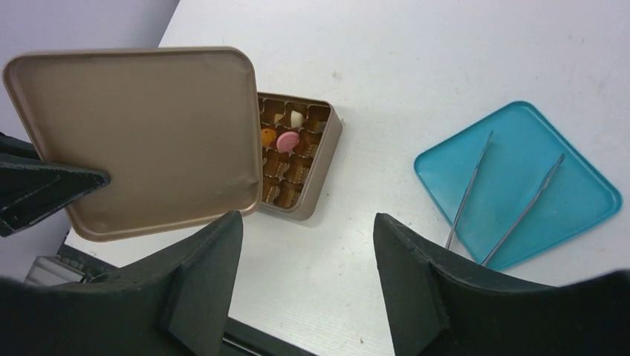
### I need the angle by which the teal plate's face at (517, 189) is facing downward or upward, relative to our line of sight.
Up by 18°

